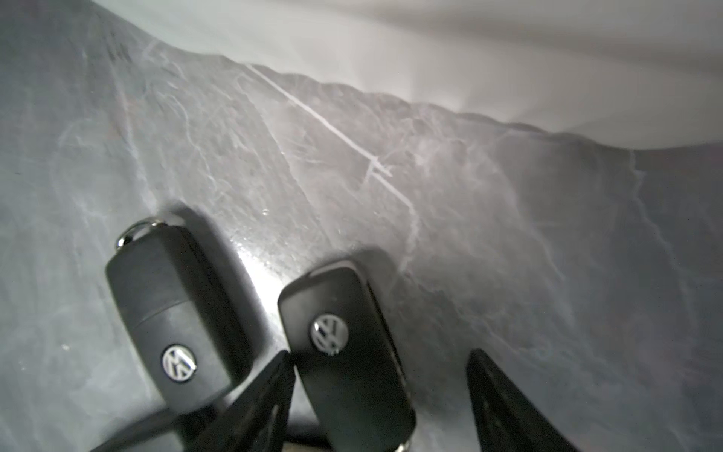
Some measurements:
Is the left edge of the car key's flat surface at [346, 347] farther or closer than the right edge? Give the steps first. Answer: Normal (right, down, forward): (-0.13, 0.01, -0.99)
Result: farther
